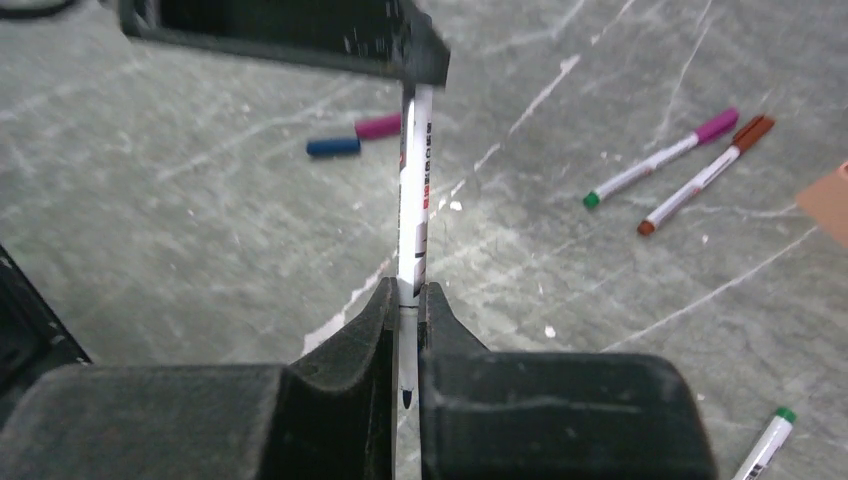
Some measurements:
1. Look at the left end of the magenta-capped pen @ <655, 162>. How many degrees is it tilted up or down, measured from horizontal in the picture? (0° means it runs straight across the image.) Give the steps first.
Ends: left <583, 202>; right <739, 114>
Result: 29° down
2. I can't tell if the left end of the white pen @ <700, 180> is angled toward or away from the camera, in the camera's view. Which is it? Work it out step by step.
Ends: left <639, 233>; right <771, 119>
Axis, right to left (right, down, forward): x=-0.78, y=0.60, z=-0.15
Result: toward
